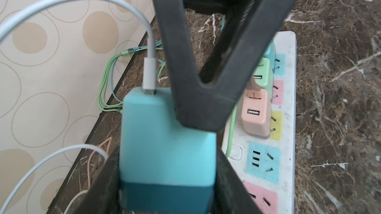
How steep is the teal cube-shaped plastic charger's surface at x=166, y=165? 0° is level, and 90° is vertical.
48°
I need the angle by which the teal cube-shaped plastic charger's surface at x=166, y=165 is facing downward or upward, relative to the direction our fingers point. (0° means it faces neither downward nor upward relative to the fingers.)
28° upward
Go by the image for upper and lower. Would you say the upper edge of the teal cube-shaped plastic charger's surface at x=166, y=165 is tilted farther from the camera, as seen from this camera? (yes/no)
No
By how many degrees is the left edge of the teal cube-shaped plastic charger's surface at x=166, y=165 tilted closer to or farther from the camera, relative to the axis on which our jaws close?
3° farther from the camera
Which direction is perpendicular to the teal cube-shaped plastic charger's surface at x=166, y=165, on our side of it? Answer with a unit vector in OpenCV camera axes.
[0.09, 0.25, -0.96]
